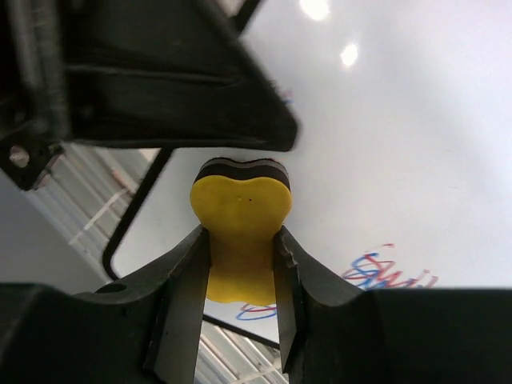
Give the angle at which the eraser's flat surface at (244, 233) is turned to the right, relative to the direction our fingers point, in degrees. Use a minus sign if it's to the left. -4
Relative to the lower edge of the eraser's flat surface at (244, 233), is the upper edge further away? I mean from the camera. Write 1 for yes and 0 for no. 0
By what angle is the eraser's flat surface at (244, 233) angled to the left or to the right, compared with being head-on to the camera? To the left by 8°
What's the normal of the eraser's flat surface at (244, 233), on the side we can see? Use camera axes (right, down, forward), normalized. (-0.08, 0.49, -0.87)
